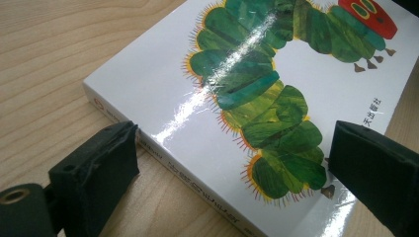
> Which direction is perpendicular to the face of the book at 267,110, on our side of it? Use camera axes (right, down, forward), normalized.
(0.20, -0.39, -0.90)
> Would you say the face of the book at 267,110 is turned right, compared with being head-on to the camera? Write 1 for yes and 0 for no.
1
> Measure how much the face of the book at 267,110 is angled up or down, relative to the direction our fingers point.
42 degrees up
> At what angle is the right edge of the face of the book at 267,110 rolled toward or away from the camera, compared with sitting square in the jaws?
12 degrees away
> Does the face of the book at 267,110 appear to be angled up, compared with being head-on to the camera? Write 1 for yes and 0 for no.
1
